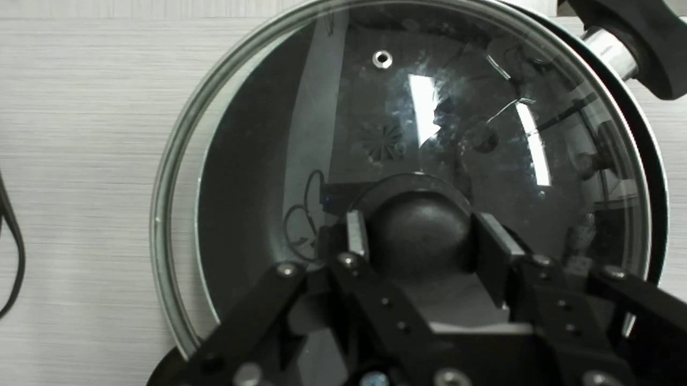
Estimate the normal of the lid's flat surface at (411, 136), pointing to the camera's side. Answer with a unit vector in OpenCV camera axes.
x=-0.03, y=0.04, z=-1.00

